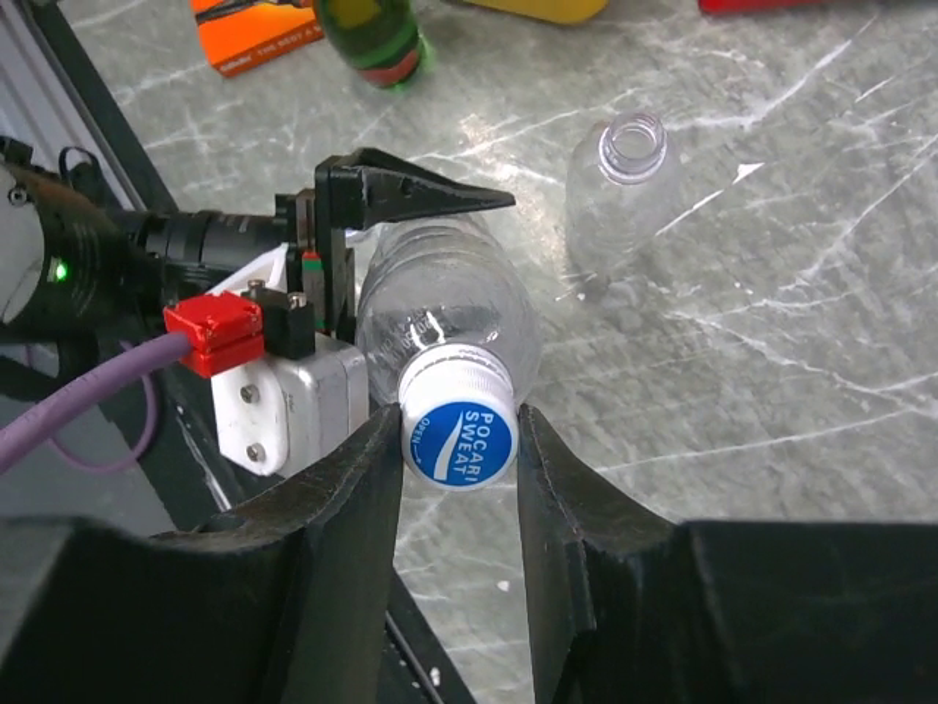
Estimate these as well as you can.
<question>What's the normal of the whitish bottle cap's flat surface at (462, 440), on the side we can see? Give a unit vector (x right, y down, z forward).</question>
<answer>x=0.03, y=0.40, z=-0.92</answer>
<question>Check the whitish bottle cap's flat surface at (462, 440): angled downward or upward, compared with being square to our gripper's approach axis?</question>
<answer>Upward.</answer>
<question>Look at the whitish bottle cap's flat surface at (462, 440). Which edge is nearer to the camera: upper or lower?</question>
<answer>The upper edge.</answer>
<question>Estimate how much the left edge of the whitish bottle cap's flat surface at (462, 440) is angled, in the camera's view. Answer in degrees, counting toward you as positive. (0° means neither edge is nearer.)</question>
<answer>2</answer>
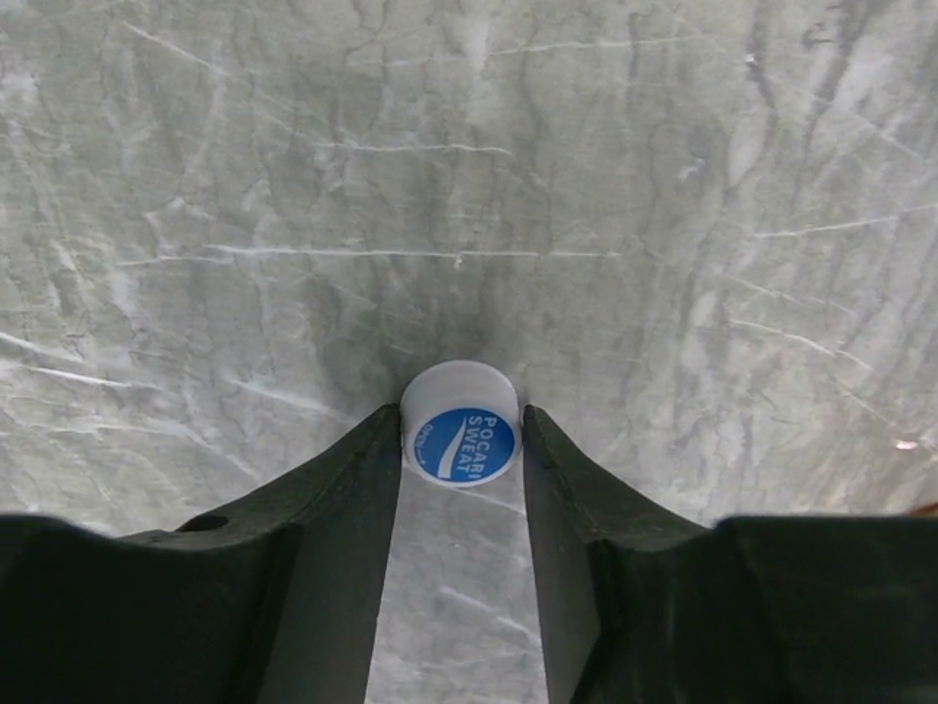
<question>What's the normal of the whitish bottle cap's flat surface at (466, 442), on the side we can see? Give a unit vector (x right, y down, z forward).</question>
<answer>x=0.10, y=0.50, z=-0.86</answer>
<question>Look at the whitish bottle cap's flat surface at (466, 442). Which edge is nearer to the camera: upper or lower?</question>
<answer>The upper edge.</answer>
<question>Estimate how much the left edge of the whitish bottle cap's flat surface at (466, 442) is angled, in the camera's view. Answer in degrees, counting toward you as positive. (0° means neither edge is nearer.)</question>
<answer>7</answer>
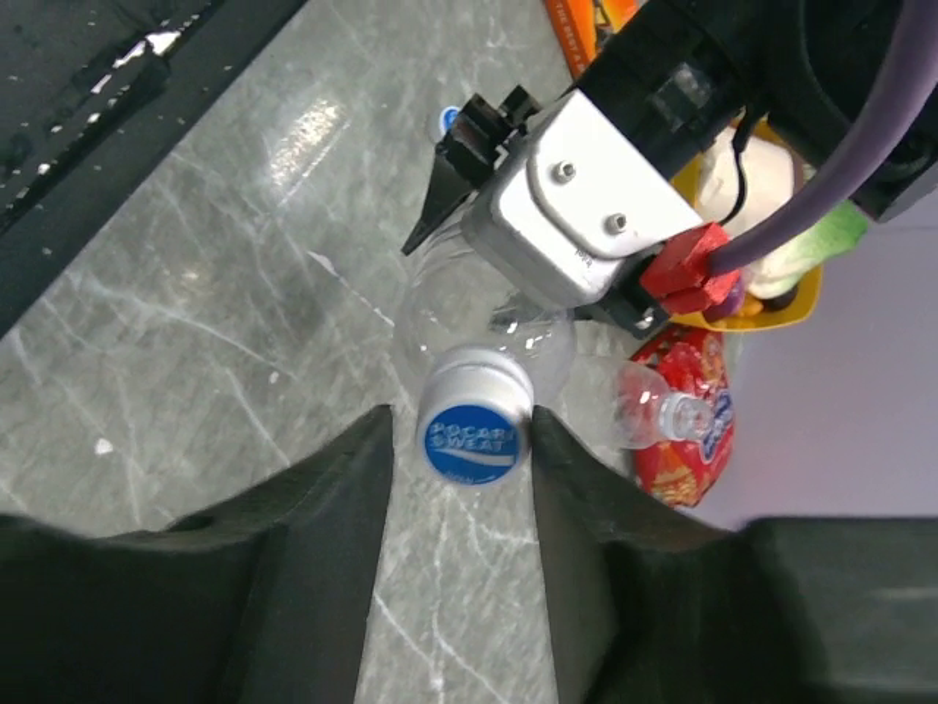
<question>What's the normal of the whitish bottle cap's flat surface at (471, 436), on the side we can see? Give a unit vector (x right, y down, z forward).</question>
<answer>x=-0.13, y=0.39, z=-0.91</answer>
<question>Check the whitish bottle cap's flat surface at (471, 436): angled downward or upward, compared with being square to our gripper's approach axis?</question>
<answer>Upward.</answer>
